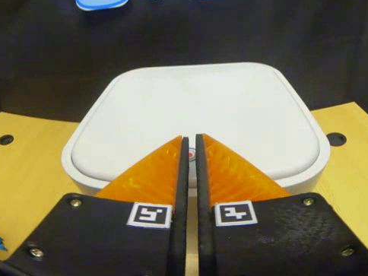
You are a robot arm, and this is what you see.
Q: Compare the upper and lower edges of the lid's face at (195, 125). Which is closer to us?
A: Lower.
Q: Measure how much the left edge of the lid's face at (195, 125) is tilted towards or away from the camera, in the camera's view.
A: Away by 4 degrees.
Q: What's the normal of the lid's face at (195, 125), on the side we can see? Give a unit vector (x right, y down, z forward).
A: (-0.07, -0.72, -0.69)
